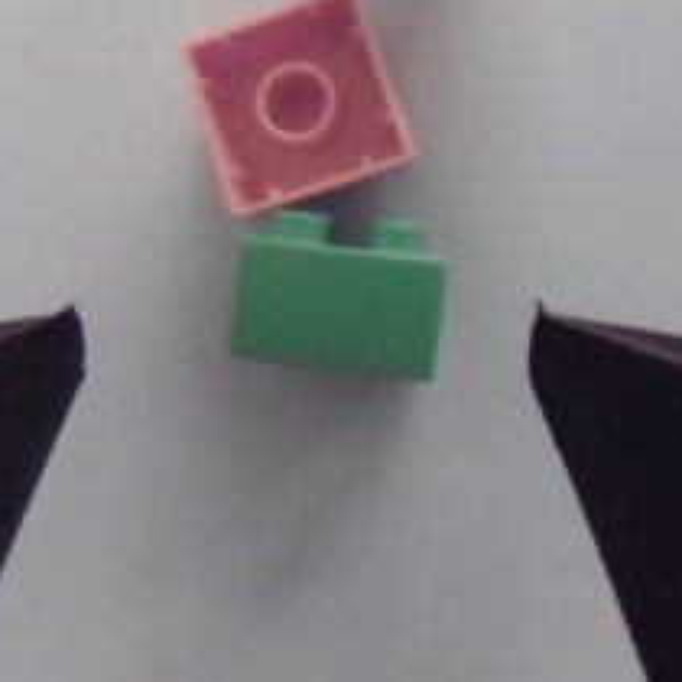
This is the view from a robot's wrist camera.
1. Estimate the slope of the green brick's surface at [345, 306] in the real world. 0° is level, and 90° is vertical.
2°
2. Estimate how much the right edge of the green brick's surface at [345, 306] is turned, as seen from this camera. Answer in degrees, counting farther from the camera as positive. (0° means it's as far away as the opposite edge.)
-1
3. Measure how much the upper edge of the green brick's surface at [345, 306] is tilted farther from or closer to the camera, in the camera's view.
7° closer
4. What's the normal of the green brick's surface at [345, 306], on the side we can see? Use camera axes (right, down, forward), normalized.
x=-0.03, y=0.17, z=-0.98
